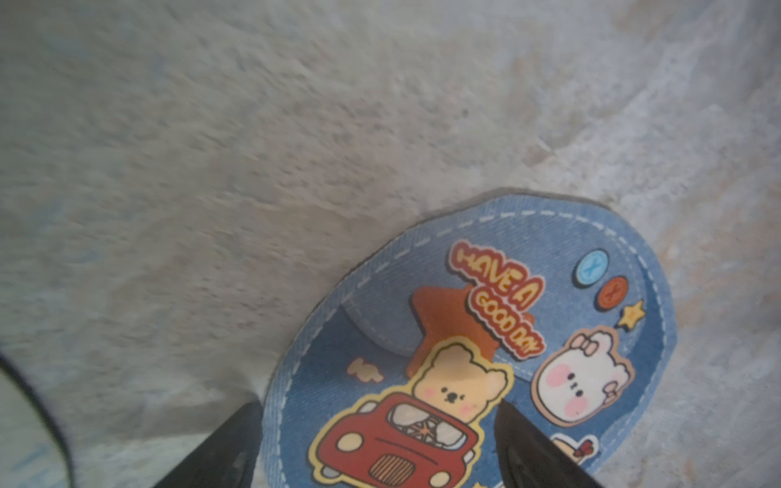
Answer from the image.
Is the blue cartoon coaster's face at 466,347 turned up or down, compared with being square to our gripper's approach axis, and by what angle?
Up by 7 degrees

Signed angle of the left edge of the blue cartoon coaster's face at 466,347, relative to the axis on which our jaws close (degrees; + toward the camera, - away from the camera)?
11

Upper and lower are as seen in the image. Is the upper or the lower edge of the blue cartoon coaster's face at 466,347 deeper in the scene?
Lower

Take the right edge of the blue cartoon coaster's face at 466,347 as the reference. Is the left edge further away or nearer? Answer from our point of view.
Nearer

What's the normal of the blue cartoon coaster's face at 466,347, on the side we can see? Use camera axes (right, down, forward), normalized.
[0.22, 0.31, -0.92]

